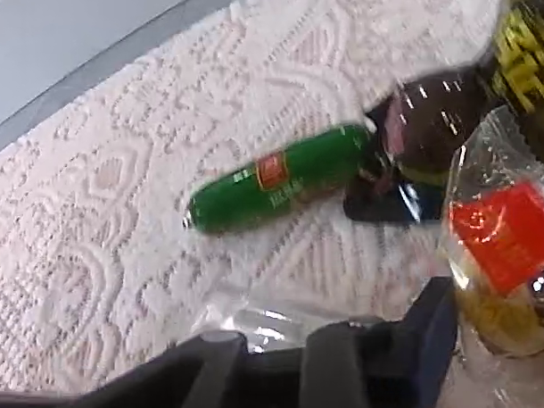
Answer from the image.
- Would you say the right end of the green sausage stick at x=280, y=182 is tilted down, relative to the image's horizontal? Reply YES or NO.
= NO
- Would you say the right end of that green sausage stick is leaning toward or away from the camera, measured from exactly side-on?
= Toward the camera
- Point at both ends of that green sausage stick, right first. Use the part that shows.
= x=375, y=140 and x=187, y=223
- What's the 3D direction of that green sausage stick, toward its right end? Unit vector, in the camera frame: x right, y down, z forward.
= (0.83, -0.35, -0.44)
